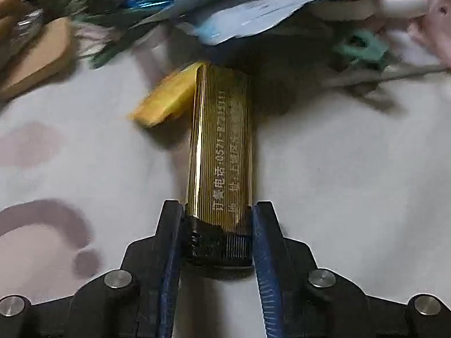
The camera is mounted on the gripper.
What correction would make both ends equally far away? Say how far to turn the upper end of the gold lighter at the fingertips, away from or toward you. Turn it 29° toward me.
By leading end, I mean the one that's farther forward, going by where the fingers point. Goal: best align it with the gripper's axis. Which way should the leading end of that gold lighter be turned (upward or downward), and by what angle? Turn it 42° downward.
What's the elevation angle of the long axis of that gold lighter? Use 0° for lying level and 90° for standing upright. 2°.
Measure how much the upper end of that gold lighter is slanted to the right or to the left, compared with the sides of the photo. 1° to the right.
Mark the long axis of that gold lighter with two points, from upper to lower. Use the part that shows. (223, 64) and (219, 267)
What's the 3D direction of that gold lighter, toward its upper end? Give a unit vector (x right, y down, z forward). (0.01, -0.90, 0.43)
